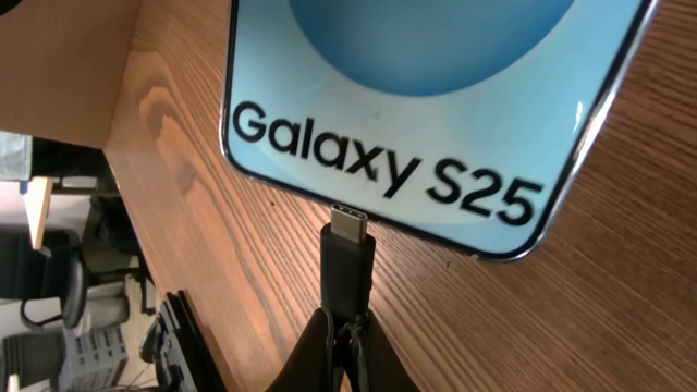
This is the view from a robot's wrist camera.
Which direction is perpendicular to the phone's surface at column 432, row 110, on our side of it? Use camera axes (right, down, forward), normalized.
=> [-0.34, 0.27, -0.90]
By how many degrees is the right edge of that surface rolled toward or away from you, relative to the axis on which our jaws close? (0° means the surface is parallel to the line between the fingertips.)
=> 20 degrees toward.
